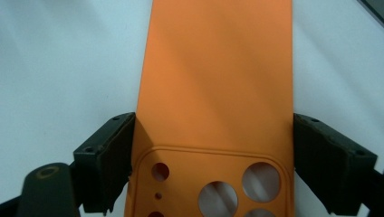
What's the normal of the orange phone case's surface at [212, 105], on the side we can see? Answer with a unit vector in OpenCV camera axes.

[-0.03, -0.23, -0.97]

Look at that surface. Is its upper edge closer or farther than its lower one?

Farther.

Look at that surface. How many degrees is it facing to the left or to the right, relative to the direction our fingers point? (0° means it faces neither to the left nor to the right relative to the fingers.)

2 degrees left.

